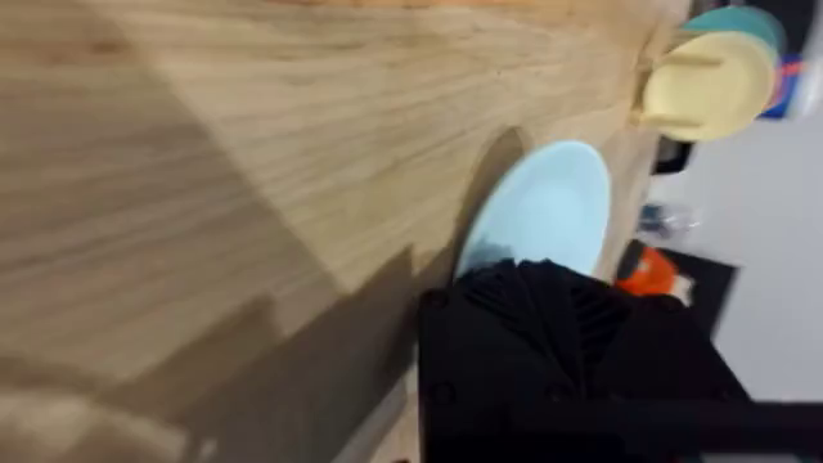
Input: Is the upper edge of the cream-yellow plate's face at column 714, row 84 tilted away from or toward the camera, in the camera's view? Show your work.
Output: Normal (right, down, forward): x=-0.37, y=0.62, z=-0.69
Result: toward
